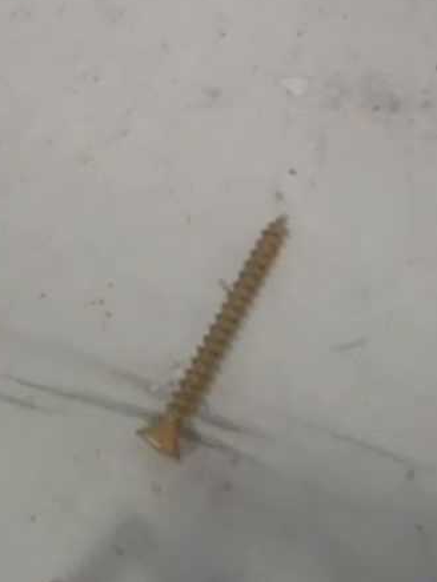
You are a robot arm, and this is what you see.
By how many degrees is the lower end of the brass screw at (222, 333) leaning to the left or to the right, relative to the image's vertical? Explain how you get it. Ends: lower (159, 452); upper (283, 216)
Result: left by 28°
